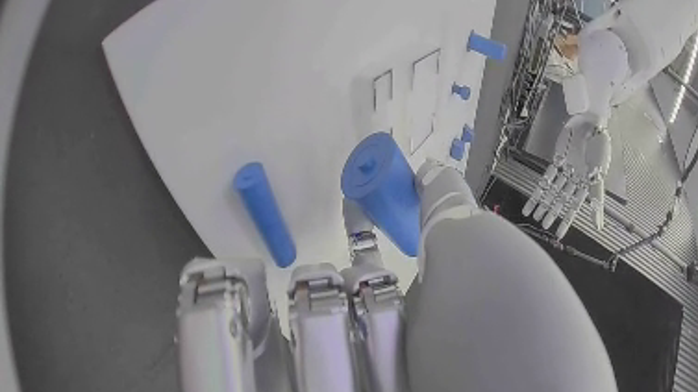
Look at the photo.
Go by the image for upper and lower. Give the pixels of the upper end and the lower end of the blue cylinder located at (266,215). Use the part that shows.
(245,165) and (289,264)
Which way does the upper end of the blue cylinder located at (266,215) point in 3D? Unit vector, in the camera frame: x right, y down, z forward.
(-0.14, -0.70, -0.70)
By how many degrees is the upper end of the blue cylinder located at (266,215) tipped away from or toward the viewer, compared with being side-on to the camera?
43° toward
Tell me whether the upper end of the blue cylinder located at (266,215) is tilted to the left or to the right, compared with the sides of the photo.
Left
